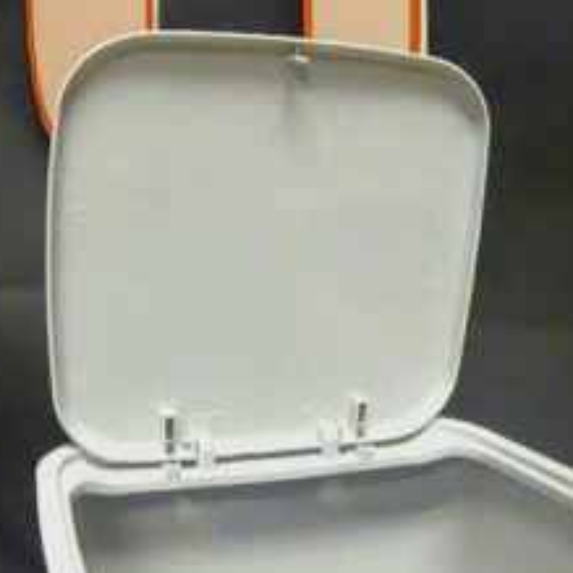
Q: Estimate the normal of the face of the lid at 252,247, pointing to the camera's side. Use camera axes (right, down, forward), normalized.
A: [0.36, 0.20, -0.91]
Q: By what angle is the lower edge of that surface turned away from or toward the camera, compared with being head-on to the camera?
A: 9 deg away from the camera
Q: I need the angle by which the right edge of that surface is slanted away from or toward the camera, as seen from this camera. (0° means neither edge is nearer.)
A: 19 deg away from the camera
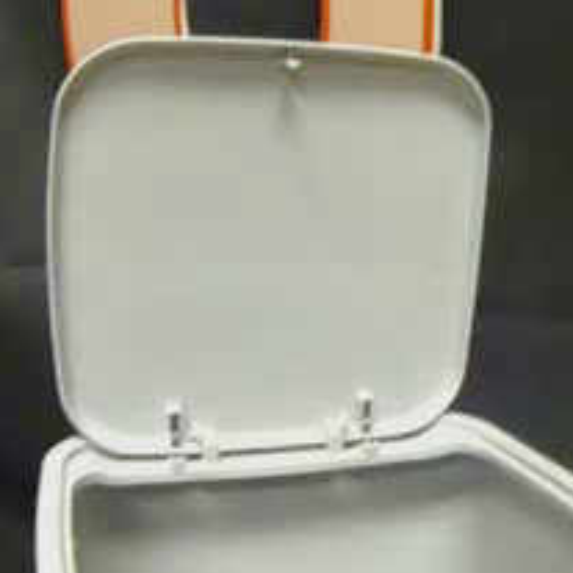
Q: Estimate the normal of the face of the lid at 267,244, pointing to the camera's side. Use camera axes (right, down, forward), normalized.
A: [0.27, 0.27, -0.93]
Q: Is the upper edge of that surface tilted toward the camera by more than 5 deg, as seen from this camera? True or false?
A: true
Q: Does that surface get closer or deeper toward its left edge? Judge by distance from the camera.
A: closer
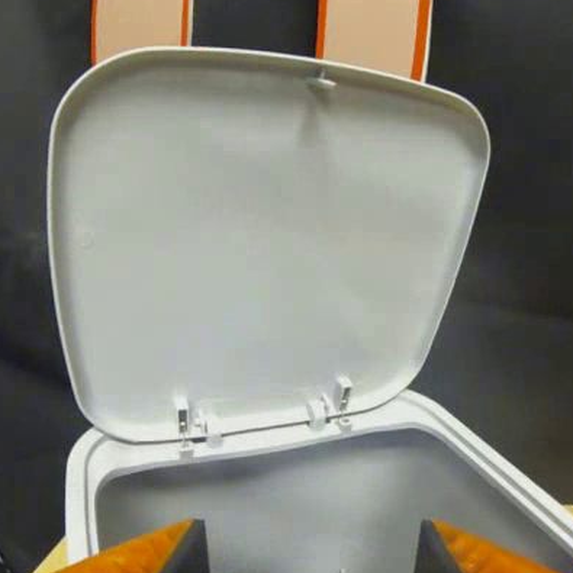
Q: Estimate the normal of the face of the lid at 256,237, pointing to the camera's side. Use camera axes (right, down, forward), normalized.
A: [0.40, 0.42, -0.82]
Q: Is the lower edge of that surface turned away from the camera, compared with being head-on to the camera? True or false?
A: true
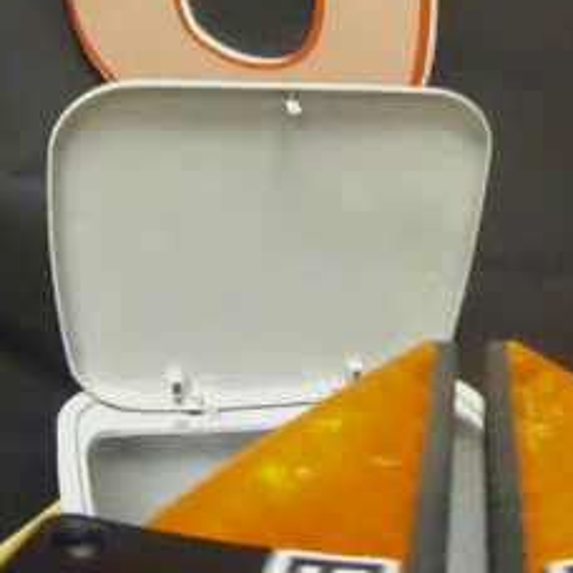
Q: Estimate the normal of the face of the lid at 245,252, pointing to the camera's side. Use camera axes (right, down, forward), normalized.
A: [0.28, 0.53, -0.80]
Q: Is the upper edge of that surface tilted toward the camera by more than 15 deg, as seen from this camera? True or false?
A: true
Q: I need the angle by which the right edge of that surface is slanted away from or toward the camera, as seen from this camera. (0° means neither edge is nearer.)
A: 15 deg away from the camera
